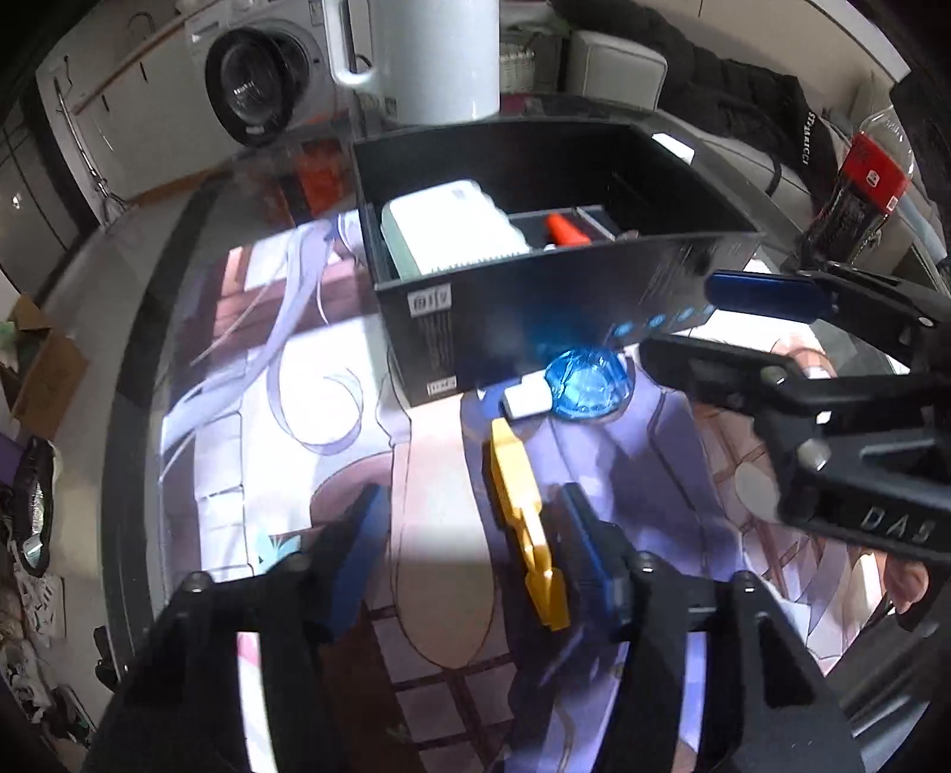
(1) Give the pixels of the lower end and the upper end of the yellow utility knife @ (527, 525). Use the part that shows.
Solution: (559, 630) and (494, 419)
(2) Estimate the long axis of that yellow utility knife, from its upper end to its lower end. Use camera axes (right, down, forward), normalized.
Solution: [0.27, 0.87, -0.41]
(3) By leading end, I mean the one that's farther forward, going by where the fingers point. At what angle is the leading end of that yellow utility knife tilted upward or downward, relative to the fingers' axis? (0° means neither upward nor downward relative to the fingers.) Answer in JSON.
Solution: {"direction": "up", "degrees": 51}
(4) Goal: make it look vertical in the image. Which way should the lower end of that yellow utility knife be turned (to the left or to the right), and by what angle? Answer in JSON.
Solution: {"turn": "left", "degrees": 17}
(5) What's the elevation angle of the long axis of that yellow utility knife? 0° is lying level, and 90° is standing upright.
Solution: 4°
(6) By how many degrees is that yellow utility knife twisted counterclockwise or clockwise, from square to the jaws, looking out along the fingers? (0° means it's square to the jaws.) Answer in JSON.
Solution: {"direction": "CCW", "degrees": 20}
